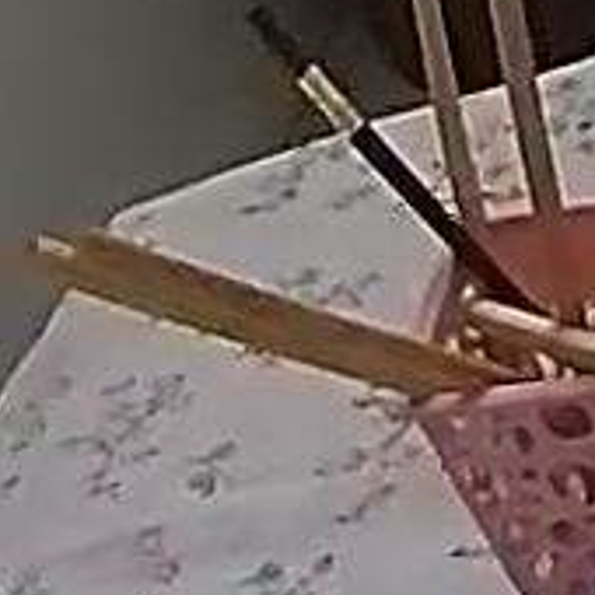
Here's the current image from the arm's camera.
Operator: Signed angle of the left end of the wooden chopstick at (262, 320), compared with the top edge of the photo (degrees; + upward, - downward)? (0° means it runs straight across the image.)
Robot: 18
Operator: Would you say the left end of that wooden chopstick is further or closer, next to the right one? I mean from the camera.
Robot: Closer.
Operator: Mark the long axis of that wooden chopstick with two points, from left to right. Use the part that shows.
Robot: (30, 238) and (498, 394)
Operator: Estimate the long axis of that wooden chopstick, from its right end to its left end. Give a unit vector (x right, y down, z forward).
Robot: (-0.77, -0.22, -0.59)
